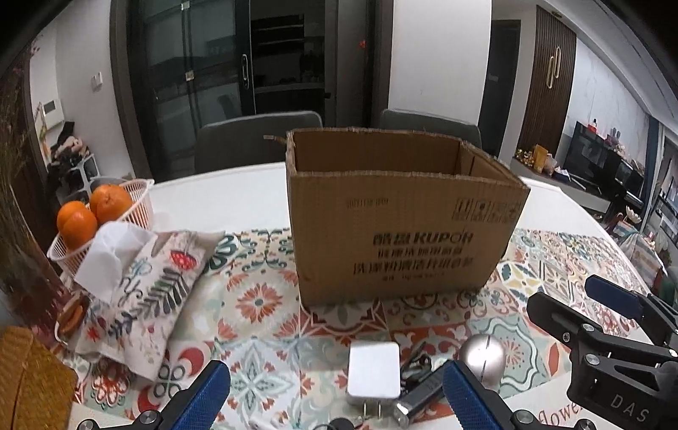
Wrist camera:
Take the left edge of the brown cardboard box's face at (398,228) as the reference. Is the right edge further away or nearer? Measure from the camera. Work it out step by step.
Normal (right, down, forward): (0.13, 0.54, -0.83)
Result: Further away
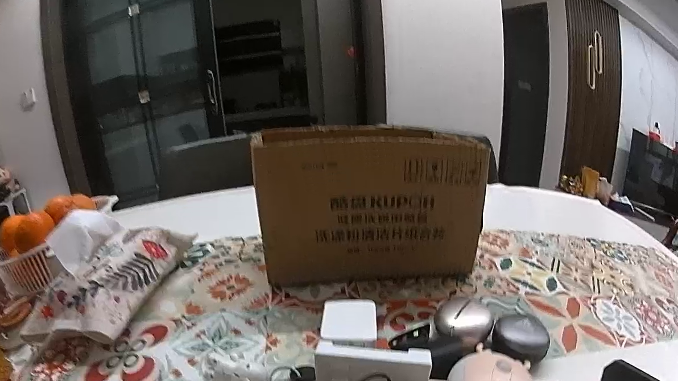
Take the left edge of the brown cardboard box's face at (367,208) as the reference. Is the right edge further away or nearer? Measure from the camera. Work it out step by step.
Normal (right, down, forward): (0.14, 0.28, -0.95)
Result: Further away
